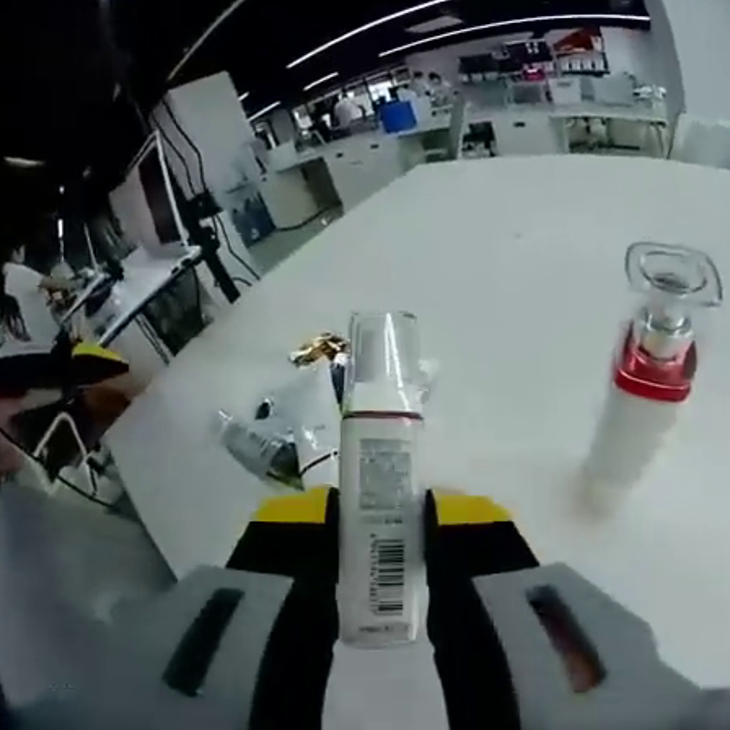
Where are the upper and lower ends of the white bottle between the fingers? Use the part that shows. (x=385, y=311) and (x=383, y=647)
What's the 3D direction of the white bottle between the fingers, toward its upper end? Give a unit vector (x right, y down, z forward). (0.03, -0.91, 0.41)
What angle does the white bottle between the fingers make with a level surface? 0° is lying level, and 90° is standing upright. 22 degrees
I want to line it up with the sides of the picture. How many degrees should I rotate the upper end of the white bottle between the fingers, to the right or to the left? 0 degrees
